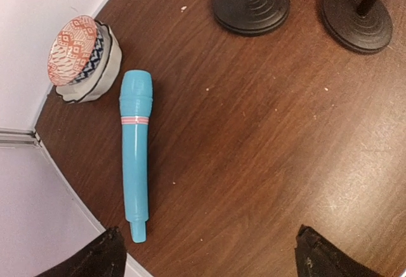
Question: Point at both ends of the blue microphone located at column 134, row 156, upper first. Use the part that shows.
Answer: column 137, row 70 and column 138, row 242

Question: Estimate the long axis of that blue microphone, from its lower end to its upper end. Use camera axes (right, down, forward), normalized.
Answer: (0.02, -1.00, -0.04)

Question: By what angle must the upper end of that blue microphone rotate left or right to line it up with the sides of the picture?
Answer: 0 degrees

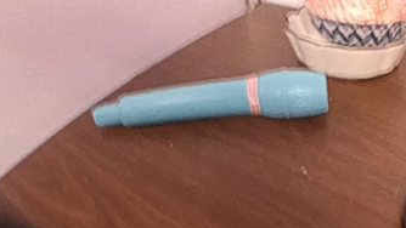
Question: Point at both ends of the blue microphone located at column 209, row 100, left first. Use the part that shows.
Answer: column 93, row 119 and column 327, row 92

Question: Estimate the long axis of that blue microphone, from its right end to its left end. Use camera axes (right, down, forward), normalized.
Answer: (-0.94, 0.11, 0.32)

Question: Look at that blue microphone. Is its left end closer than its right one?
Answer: No

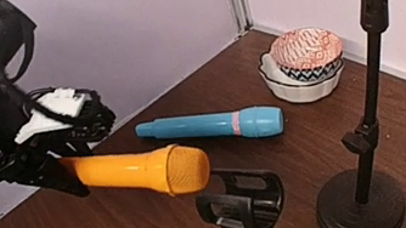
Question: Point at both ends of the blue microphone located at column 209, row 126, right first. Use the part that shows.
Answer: column 283, row 121 and column 136, row 130

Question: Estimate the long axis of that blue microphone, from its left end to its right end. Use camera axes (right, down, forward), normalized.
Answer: (0.93, -0.07, -0.36)

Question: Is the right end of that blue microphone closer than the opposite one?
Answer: Yes

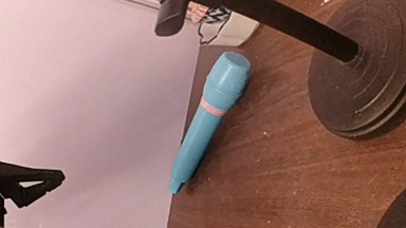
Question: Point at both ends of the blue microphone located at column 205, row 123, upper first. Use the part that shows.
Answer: column 240, row 54 and column 171, row 192

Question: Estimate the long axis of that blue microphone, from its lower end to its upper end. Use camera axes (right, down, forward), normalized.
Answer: (0.35, -0.72, -0.60)

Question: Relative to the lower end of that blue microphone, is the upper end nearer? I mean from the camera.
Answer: Yes

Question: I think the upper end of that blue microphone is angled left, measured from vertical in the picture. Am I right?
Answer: No

